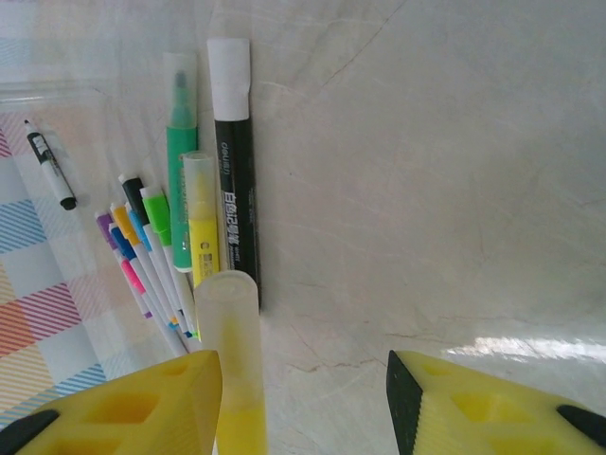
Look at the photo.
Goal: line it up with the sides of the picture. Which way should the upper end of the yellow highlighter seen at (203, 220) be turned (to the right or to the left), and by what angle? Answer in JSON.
{"turn": "right", "degrees": 3}
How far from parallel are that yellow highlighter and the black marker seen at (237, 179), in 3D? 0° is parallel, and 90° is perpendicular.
7 degrees.
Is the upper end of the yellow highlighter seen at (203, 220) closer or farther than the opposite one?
Closer.
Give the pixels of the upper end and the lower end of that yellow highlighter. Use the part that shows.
(199, 153) and (207, 286)
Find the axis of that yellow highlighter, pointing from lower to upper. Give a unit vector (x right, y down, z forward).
[0.07, -0.88, -0.47]
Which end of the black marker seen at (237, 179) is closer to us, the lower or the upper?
Upper.
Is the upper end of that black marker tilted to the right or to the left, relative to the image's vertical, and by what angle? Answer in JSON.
{"direction": "left", "degrees": 5}
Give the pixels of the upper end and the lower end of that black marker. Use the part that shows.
(224, 39) and (249, 307)
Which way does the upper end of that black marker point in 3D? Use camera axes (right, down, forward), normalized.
[-0.02, -0.92, -0.39]
